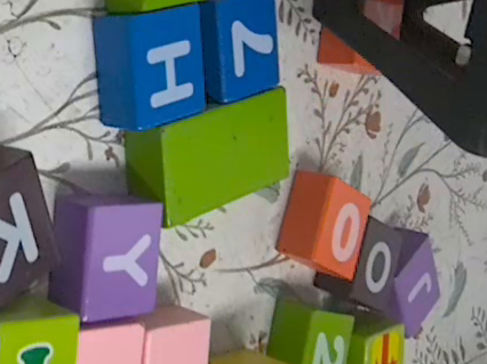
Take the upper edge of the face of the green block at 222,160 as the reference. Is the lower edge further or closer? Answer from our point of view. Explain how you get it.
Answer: Normal (right, down, forward): [0.78, 0.15, -0.60]
Result: Further
